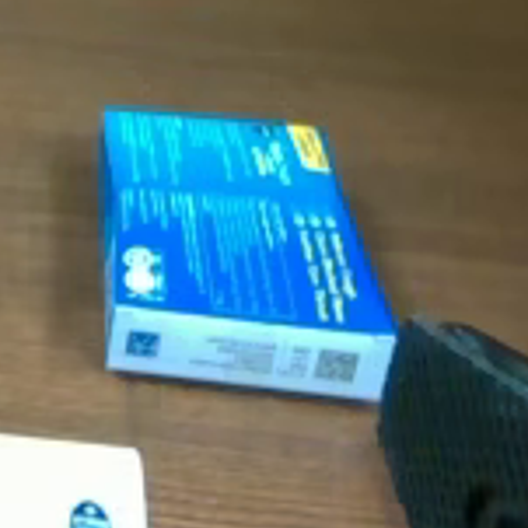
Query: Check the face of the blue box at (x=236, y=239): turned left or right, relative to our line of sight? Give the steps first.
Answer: Normal (right, down, forward): x=0.15, y=-0.75, z=-0.64
Result: right
